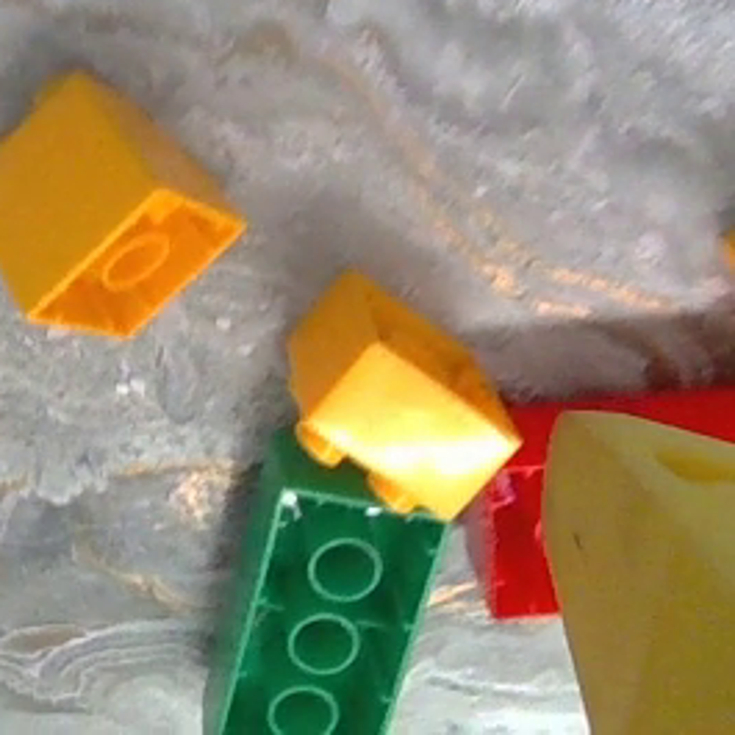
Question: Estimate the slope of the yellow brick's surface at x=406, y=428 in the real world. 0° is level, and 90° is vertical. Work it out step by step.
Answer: Normal (right, down, forward): x=0.13, y=0.45, z=-0.88
Up: x=0.16, y=0.48, z=-0.86
Result: 2 degrees

